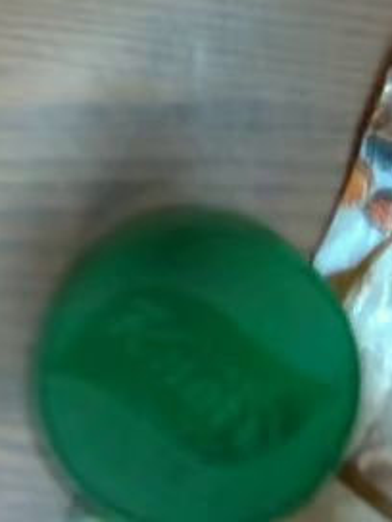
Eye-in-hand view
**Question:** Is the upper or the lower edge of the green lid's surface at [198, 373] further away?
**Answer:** lower

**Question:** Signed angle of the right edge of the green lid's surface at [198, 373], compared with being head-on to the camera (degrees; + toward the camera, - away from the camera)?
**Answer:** -6

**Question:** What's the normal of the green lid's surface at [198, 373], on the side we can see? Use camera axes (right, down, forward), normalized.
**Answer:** [0.10, 0.19, -0.98]

